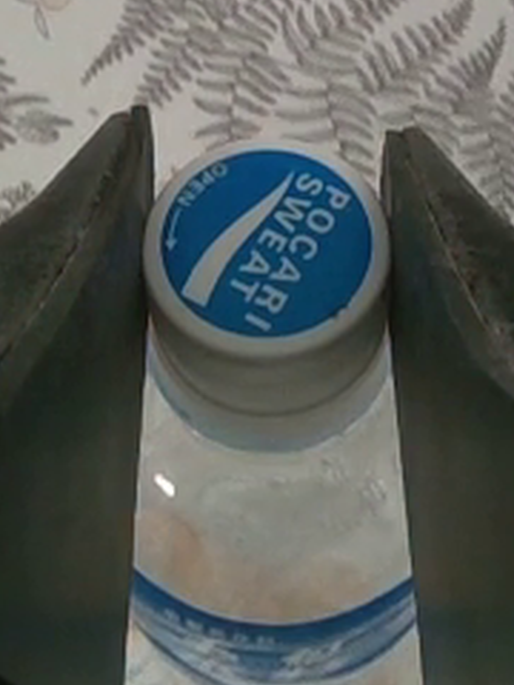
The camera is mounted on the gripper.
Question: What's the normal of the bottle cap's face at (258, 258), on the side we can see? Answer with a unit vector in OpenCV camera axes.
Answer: (-0.01, -0.39, -0.92)

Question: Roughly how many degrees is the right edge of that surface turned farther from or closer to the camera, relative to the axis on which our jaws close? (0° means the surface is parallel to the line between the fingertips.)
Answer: Farther by 1°.

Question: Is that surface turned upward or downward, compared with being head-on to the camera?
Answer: Up.

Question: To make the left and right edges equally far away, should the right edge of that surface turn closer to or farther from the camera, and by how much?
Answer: Turn it farther from the camera by 1°.

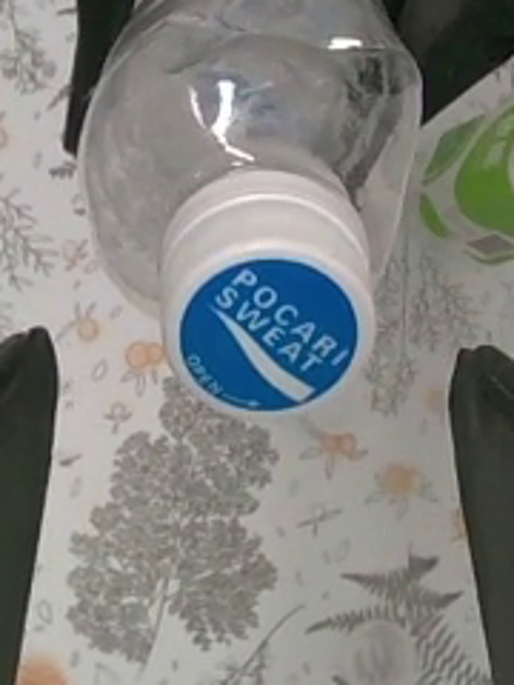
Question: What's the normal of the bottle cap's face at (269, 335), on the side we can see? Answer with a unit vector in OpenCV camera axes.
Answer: (0.11, 0.52, -0.85)

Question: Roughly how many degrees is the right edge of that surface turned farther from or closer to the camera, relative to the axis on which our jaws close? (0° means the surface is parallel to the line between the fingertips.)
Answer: Farther by 7°.

